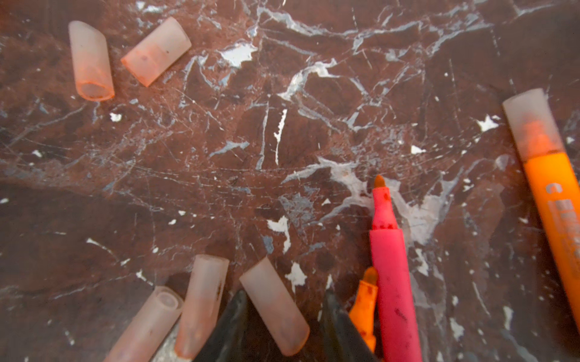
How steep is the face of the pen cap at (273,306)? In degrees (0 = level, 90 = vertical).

4°

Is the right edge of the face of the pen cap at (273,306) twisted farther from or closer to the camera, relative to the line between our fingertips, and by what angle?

1° farther from the camera

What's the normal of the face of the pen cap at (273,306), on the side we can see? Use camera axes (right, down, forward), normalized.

x=0.06, y=-0.28, z=-0.96

